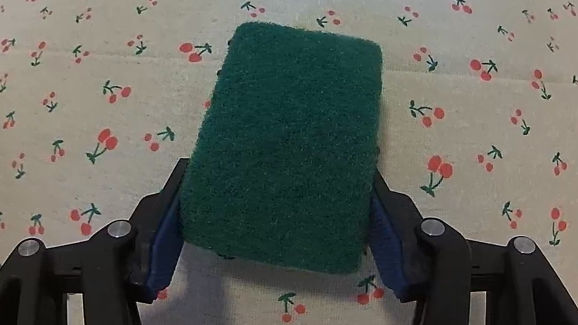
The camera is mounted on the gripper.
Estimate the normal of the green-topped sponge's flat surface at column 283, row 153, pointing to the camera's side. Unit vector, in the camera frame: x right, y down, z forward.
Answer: (0.02, -0.26, -0.97)
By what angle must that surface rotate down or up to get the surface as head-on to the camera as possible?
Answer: turn it 16° down
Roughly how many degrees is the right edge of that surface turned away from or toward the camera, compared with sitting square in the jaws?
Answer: 1° toward
